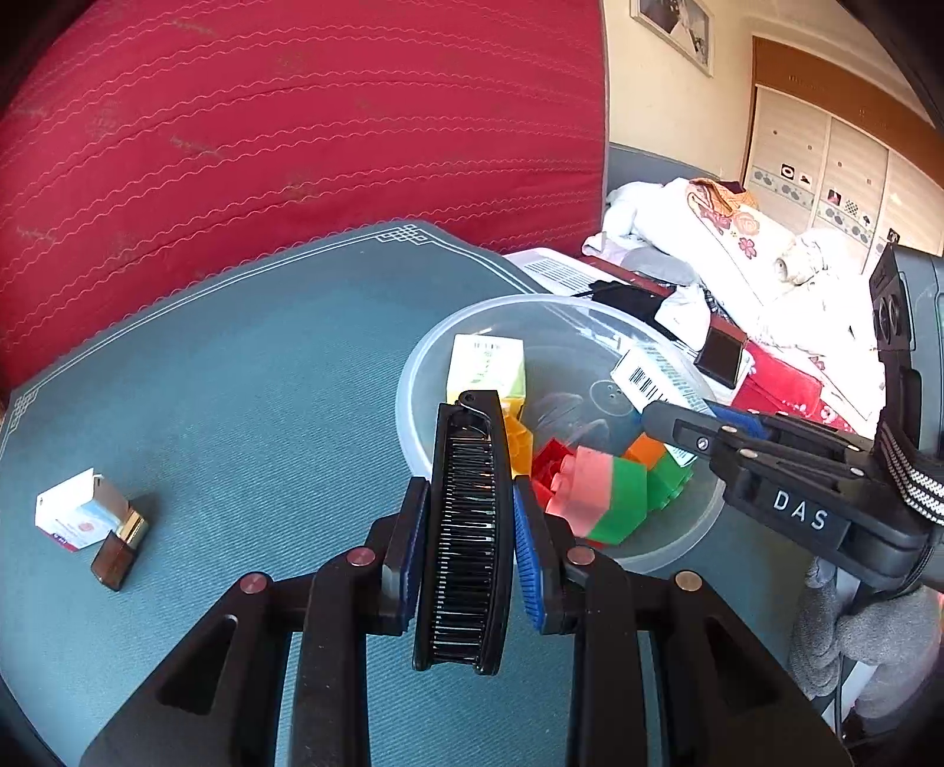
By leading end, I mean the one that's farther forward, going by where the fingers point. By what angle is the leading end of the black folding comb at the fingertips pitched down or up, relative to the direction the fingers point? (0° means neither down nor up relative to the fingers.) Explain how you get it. Ends: upper column 474, row 389; lower column 459, row 674
Axis, lower to upper (right, down, forward): (0.04, -0.72, 0.70)
Fingers: (-0.03, -0.23, 0.97)
Result: Up by 32°
